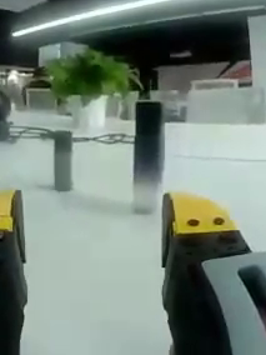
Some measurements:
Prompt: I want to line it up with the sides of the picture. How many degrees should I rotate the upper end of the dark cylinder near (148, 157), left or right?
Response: Turn it 4 degrees left.

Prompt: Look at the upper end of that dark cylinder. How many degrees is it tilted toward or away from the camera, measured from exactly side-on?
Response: 13 degrees toward the camera.

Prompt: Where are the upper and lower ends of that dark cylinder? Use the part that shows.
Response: (151, 101) and (144, 212)

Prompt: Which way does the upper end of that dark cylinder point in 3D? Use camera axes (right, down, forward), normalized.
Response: x=0.05, y=-0.95, z=-0.30

